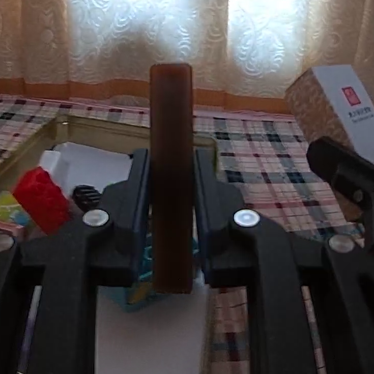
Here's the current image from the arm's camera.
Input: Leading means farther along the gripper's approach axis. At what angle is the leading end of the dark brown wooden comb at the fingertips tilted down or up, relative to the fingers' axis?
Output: 64° up
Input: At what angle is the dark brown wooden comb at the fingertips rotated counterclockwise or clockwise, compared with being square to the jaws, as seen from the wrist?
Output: 2° counterclockwise
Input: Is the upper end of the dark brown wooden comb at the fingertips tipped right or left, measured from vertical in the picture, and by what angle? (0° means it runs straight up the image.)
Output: 1° left
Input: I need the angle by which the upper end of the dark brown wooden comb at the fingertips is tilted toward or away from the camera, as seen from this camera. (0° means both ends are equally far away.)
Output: 8° toward the camera
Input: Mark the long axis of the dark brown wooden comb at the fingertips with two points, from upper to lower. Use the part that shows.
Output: column 170, row 62 and column 175, row 293
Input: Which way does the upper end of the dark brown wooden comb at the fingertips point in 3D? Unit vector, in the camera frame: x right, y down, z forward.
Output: (-0.03, -0.99, -0.15)
